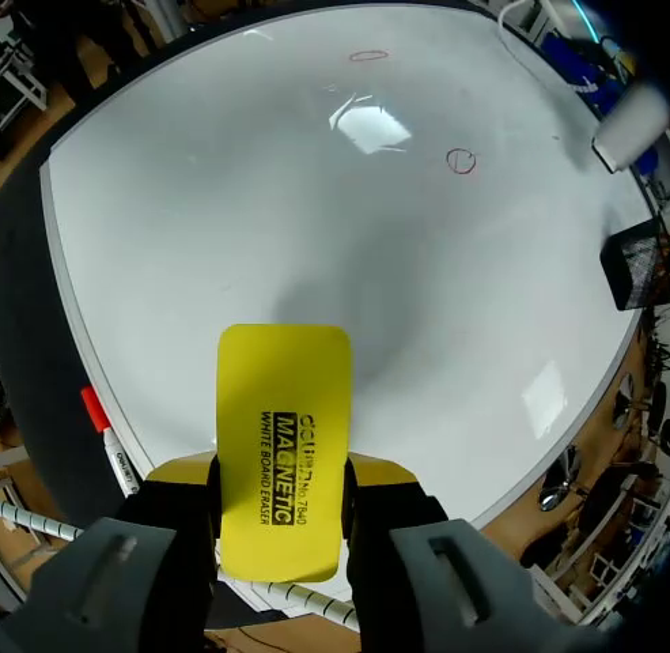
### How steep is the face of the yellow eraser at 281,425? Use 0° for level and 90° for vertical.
9 degrees

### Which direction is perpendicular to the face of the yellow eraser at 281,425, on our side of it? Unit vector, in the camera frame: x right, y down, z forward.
[0.16, -0.21, -0.96]

